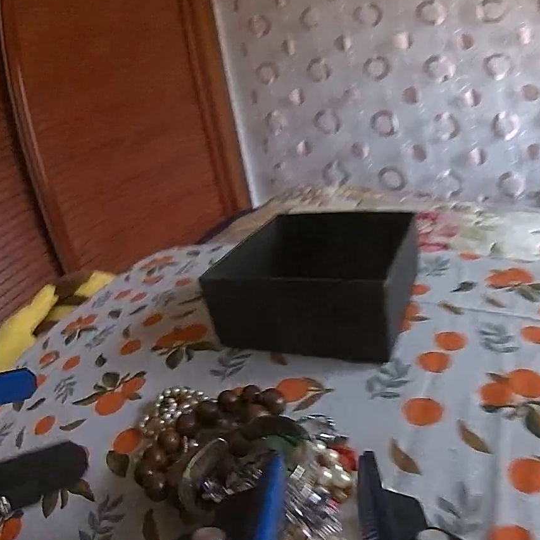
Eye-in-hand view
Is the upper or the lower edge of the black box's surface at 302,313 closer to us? Upper
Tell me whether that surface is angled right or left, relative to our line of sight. Left
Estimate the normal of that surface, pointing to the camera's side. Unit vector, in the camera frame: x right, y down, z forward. [-0.43, 0.47, -0.77]
